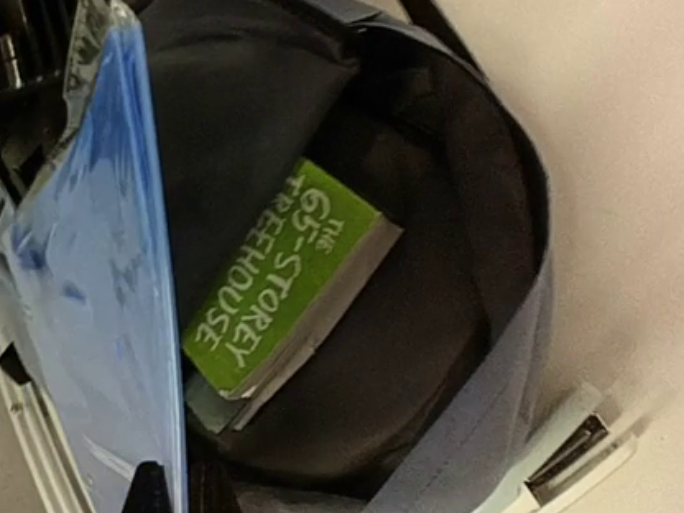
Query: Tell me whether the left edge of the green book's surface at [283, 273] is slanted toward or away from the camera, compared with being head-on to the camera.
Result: Away.
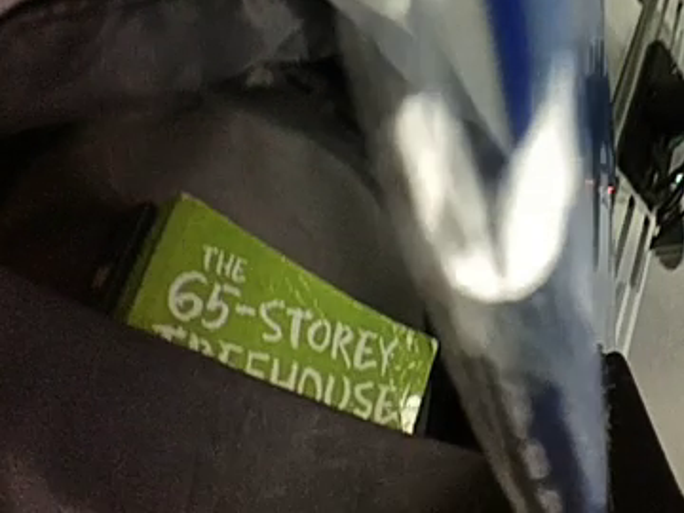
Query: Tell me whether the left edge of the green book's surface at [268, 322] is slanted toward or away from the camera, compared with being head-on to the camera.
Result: Toward.
